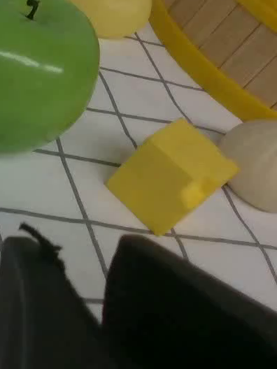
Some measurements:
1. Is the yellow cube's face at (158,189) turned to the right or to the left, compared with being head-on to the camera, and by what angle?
left by 24 degrees
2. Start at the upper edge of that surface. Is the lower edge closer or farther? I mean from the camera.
farther
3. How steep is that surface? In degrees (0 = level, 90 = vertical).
88 degrees
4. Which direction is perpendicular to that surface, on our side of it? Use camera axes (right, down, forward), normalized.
x=-0.40, y=0.35, z=-0.85
